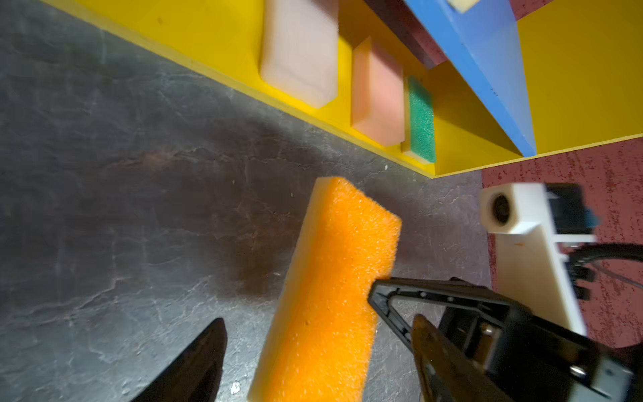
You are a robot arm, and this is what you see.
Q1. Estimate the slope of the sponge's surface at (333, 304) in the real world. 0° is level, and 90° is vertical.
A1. 7 degrees

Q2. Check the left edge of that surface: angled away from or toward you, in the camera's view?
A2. toward

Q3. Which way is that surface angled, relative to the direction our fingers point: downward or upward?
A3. up

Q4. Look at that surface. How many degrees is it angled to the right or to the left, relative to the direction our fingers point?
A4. right by 38 degrees

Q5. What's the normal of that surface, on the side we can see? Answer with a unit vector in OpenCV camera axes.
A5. [0.58, -0.04, -0.81]

